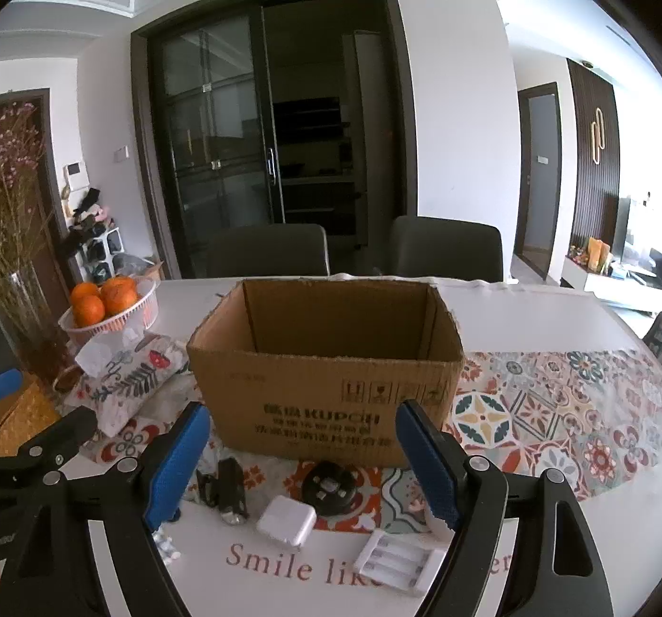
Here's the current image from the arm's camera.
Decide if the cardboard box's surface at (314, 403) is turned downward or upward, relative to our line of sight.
Down.
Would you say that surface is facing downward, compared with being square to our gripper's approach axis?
Yes.
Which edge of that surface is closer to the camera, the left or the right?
The right edge.
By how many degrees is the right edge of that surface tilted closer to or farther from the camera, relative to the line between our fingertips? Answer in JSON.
{"direction": "closer", "degrees": 12}
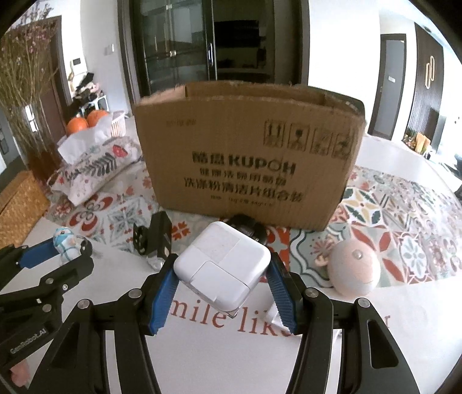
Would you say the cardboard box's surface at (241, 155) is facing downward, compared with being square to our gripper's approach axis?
Yes.
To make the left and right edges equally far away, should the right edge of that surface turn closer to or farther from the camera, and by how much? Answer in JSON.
{"turn": "farther", "degrees": 11}
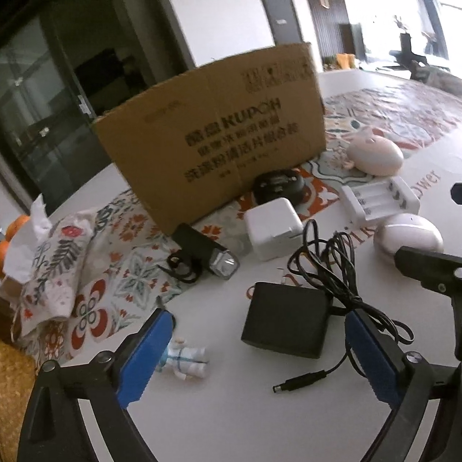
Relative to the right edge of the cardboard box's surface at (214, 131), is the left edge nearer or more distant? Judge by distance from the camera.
Nearer.
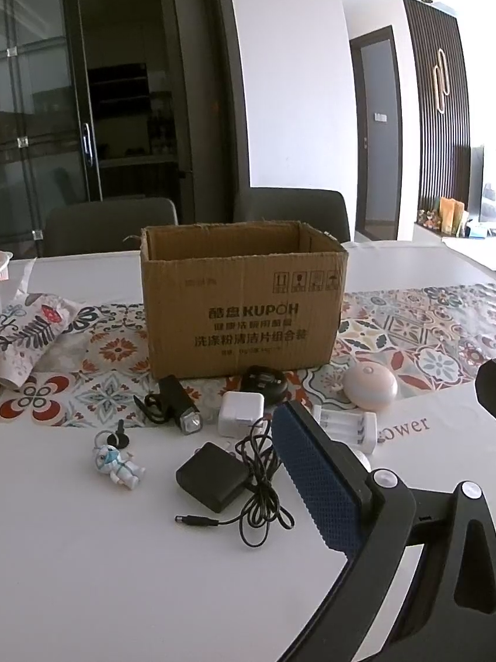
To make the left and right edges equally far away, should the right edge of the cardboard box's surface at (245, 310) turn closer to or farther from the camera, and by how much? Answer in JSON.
{"turn": "closer", "degrees": 13}
